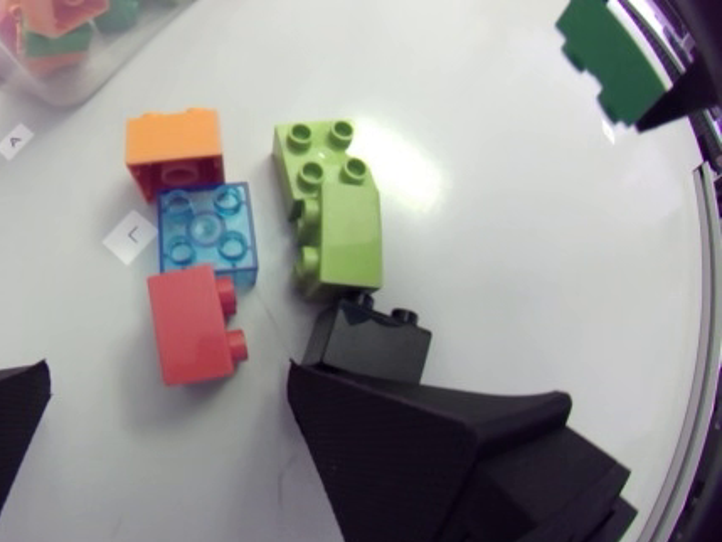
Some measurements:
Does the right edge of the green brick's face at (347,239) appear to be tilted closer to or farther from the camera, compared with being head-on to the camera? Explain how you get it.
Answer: Normal (right, down, forward): x=0.33, y=-0.26, z=-0.91
Result: Farther
